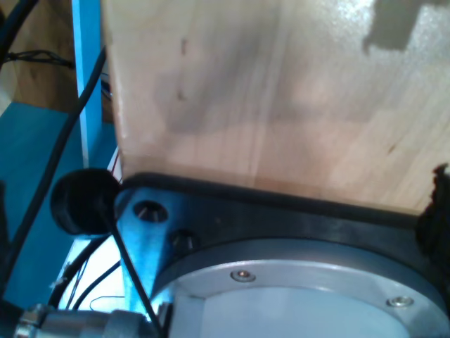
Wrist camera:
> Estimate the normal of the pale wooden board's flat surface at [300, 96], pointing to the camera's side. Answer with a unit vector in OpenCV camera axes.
x=-0.11, y=0.70, z=-0.71
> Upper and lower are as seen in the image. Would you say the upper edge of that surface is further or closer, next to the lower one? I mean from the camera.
closer
